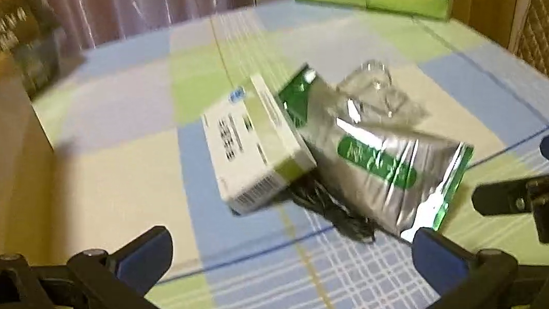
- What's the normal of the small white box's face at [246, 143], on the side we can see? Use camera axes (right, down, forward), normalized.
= (-0.53, -0.53, -0.66)
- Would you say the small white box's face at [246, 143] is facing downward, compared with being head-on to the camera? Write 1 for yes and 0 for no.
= 0
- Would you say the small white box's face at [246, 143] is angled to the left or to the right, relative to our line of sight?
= Left
